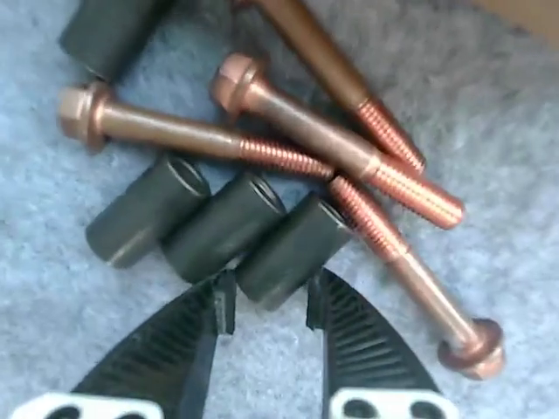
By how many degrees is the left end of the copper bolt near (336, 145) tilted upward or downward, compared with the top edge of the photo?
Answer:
31 deg up
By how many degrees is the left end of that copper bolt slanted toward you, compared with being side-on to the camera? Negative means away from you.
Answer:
7
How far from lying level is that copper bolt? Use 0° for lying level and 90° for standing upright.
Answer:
1 deg
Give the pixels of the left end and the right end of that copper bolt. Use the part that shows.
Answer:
(217, 72) and (460, 220)
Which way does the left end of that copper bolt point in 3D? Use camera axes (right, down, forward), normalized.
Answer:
x=-0.86, y=-0.51, z=-0.07
